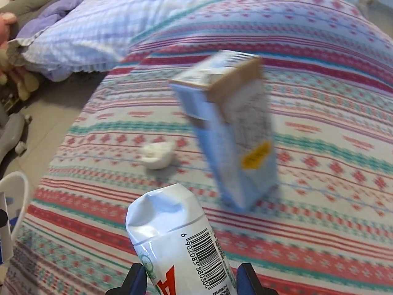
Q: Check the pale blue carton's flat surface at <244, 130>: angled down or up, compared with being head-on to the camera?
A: down
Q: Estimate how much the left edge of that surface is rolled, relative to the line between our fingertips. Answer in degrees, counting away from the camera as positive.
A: -32
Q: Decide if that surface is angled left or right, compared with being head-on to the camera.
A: right
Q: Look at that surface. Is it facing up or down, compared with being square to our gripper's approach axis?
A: down
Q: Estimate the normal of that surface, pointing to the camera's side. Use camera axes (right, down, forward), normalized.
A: (0.54, 0.37, -0.75)
